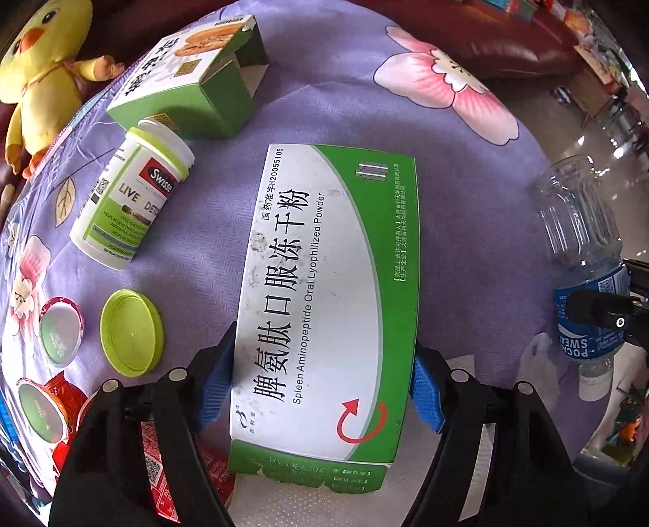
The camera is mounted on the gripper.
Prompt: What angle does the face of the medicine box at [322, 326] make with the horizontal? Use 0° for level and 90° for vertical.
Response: 2 degrees

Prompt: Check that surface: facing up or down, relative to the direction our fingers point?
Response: Up

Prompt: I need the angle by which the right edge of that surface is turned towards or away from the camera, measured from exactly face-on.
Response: 3 degrees towards

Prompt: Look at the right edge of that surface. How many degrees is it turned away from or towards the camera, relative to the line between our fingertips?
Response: 5 degrees towards

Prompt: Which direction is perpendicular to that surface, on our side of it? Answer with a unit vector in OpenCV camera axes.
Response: x=-0.05, y=-0.24, z=-0.97

